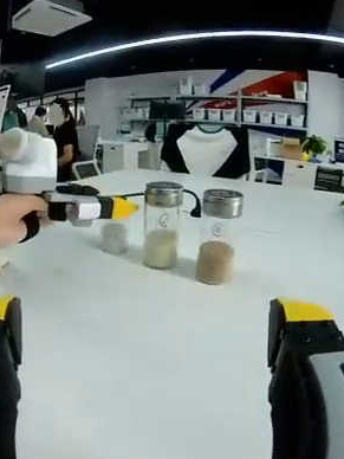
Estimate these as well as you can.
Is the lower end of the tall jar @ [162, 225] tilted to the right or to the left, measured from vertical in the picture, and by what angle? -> 3° left
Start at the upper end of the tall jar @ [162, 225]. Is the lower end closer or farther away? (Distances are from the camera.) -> Farther away
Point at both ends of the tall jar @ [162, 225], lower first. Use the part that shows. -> [159, 269] and [163, 182]
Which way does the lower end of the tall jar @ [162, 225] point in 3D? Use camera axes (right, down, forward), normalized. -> [-0.05, 0.92, 0.38]
